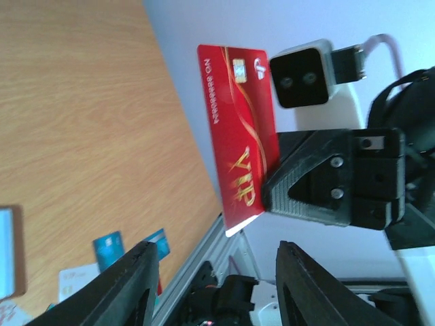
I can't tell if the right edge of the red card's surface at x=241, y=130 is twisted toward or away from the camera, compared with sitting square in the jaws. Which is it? away
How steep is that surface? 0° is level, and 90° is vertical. 20°
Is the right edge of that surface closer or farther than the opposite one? farther
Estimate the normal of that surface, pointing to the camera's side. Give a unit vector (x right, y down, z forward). x=0.72, y=0.03, z=-0.69
